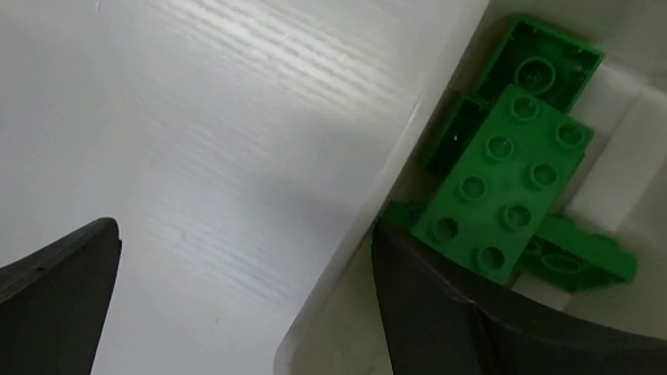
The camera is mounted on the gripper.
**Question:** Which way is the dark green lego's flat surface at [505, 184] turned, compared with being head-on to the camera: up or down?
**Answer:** up

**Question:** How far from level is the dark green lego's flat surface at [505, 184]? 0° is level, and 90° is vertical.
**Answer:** 22 degrees

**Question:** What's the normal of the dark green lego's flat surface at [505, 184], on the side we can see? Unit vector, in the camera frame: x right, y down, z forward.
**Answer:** [0.02, -0.14, -0.99]

